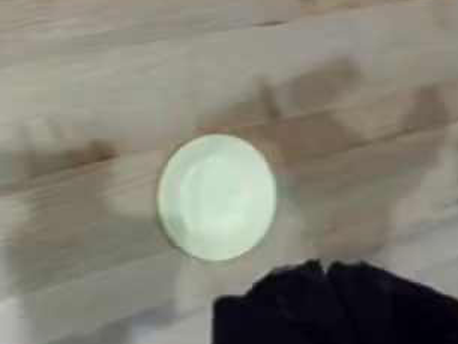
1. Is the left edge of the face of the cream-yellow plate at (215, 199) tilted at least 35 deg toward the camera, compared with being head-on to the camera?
no
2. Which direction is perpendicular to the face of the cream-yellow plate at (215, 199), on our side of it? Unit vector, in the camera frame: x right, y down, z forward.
(0.36, -0.04, -0.93)
